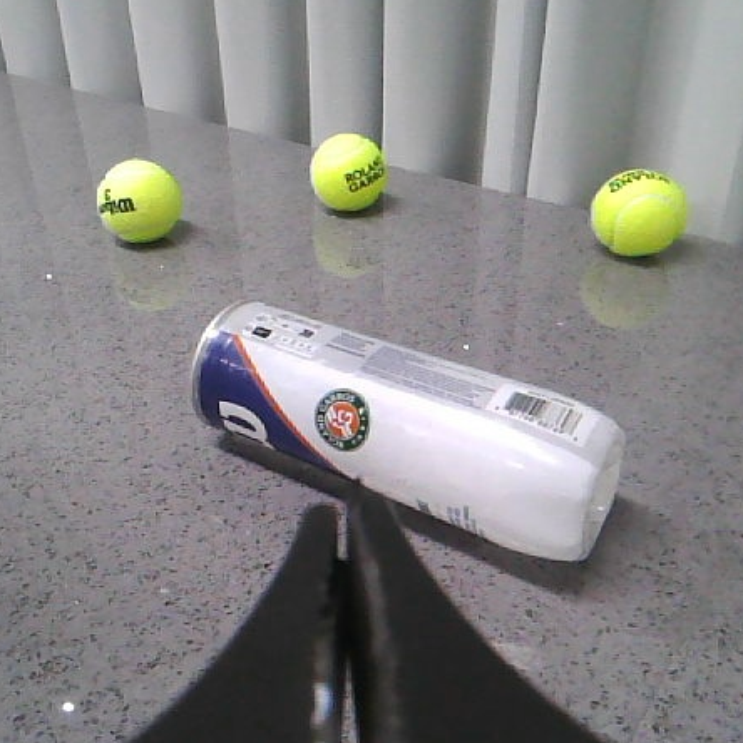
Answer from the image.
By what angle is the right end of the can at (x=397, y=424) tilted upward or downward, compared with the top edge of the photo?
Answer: downward by 20°
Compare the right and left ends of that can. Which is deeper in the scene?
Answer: the left end
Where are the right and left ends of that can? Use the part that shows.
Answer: (x=611, y=504) and (x=196, y=349)
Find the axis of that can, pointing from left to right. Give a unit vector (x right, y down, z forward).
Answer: x=0.86, y=0.30, z=-0.41
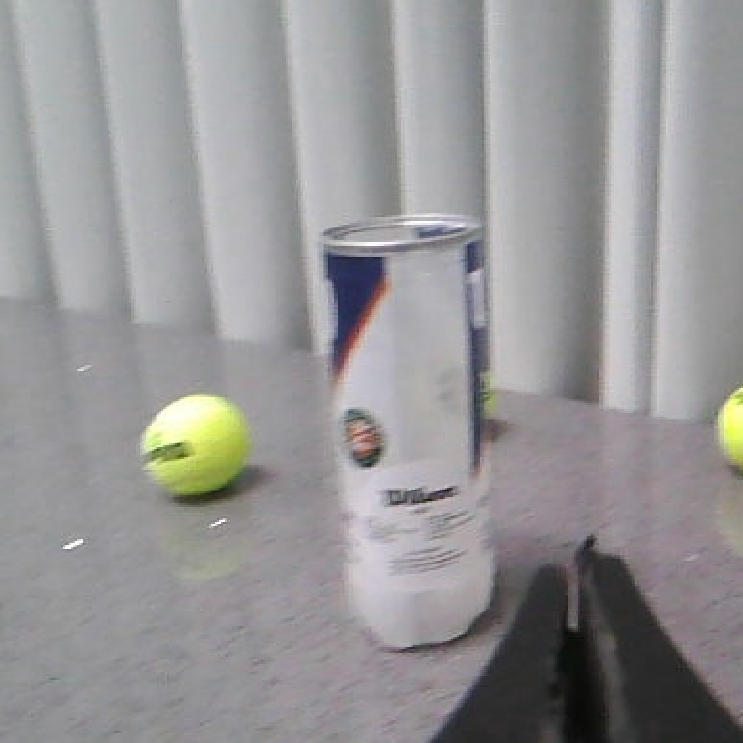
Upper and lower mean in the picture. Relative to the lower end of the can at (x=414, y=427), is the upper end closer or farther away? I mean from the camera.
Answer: closer
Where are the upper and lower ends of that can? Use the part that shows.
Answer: (x=414, y=216) and (x=413, y=646)
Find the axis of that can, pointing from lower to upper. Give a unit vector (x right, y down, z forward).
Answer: x=-0.01, y=-0.95, z=-0.32
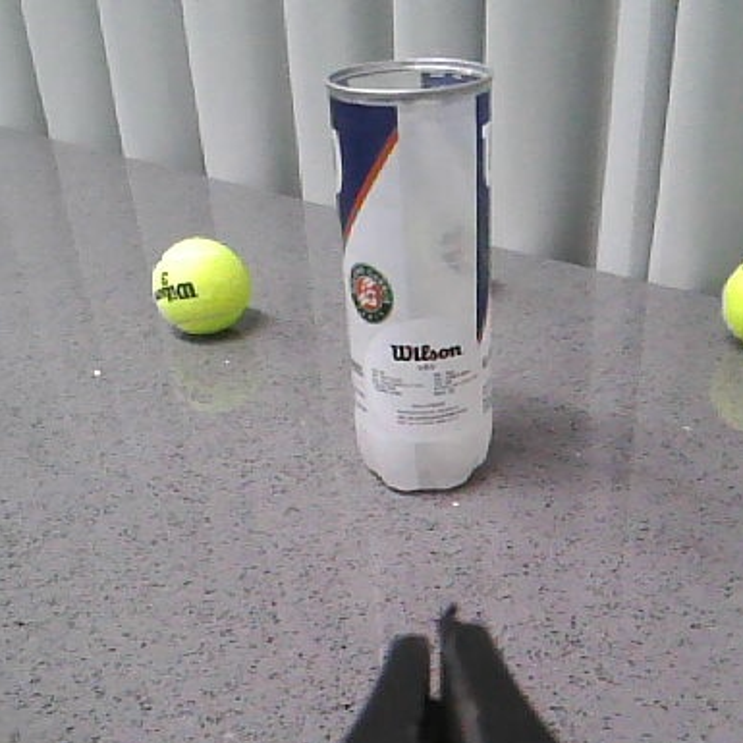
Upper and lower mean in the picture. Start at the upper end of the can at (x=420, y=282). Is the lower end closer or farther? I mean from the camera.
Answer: farther
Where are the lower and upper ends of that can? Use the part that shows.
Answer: (x=431, y=488) and (x=408, y=59)
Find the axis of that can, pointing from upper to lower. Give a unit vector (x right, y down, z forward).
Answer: x=0.07, y=0.88, z=0.47
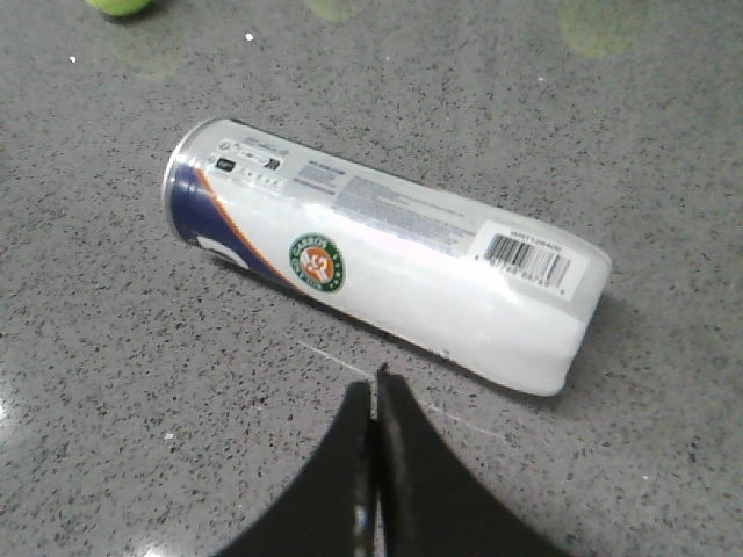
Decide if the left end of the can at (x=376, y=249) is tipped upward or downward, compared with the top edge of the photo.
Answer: upward
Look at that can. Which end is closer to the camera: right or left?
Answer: the right end
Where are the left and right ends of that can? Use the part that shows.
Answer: (x=168, y=162) and (x=584, y=336)
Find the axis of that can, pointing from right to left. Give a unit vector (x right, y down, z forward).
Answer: x=-0.87, y=-0.38, z=0.31
